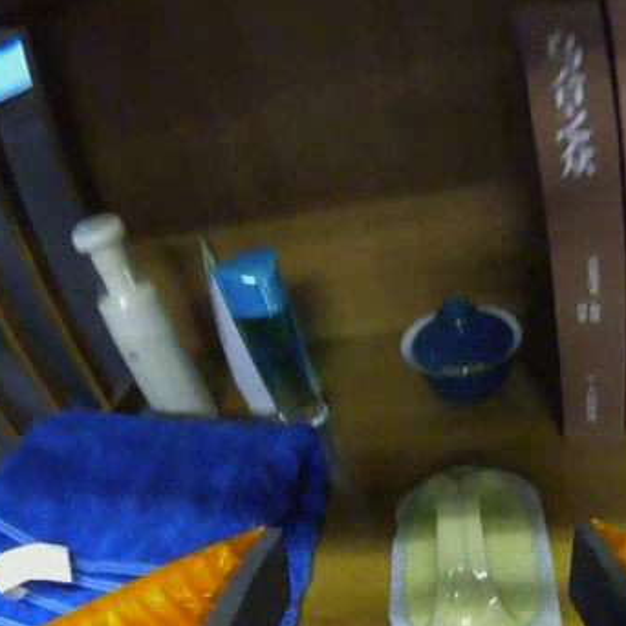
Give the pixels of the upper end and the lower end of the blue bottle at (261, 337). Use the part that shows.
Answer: (229, 238) and (298, 435)
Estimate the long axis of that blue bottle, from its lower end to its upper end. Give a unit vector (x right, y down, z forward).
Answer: [-0.20, -0.83, -0.52]
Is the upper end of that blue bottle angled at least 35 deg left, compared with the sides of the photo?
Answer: no
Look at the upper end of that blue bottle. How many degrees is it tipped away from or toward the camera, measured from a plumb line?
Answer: 4 deg toward the camera
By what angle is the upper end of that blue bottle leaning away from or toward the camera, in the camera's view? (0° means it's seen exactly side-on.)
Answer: 34 deg toward the camera
